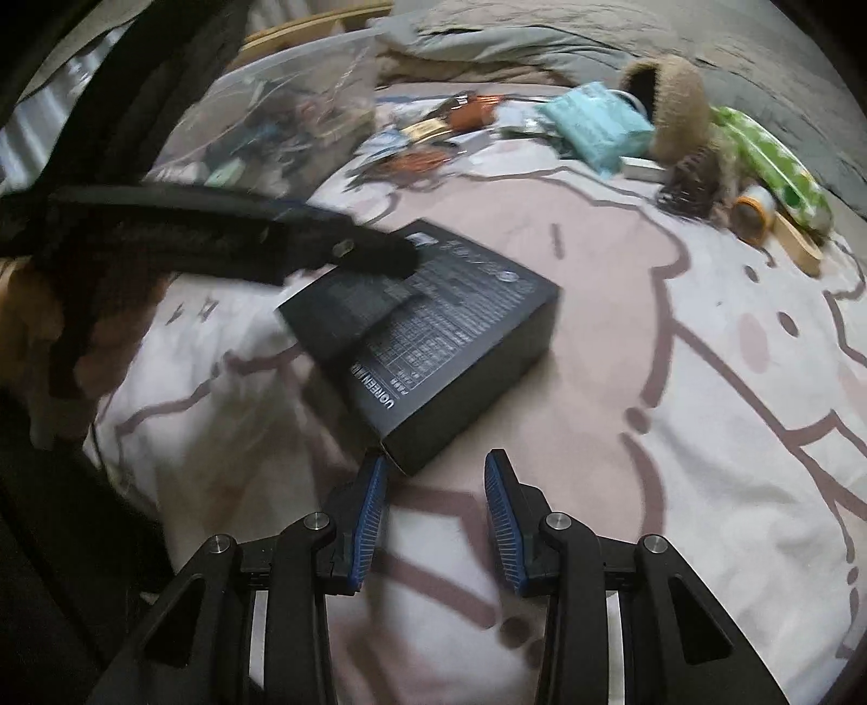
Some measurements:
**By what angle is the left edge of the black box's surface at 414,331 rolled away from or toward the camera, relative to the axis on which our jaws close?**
away by 8 degrees

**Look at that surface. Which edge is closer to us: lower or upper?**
lower

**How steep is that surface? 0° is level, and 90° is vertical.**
3 degrees

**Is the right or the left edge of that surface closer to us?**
right

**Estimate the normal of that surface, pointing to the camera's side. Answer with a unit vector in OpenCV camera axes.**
[-0.14, -0.56, -0.82]

